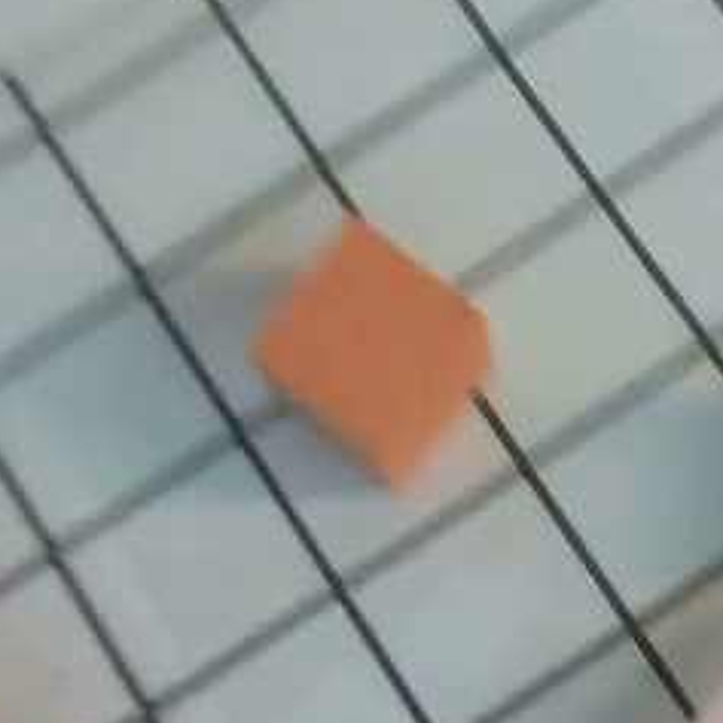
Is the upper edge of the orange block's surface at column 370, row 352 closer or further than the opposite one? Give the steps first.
Normal (right, down, forward): [-0.14, -0.20, -0.97]
Result: Further
